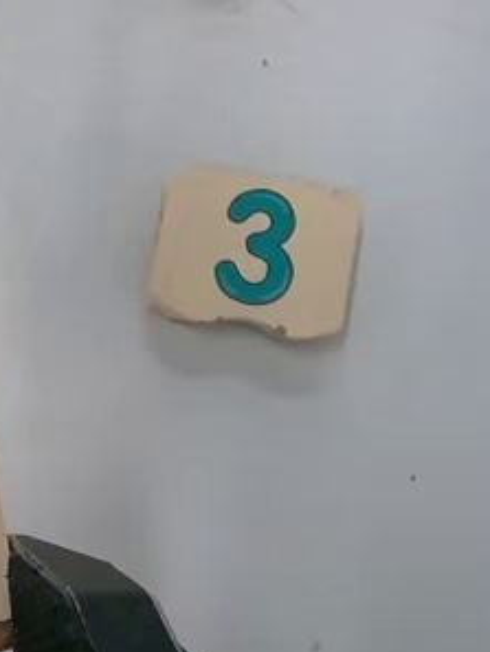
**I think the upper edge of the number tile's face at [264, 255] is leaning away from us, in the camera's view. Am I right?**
yes

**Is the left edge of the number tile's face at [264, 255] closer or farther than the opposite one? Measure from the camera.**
closer

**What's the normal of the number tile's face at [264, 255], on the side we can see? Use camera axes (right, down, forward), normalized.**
(0.46, -0.17, -0.87)

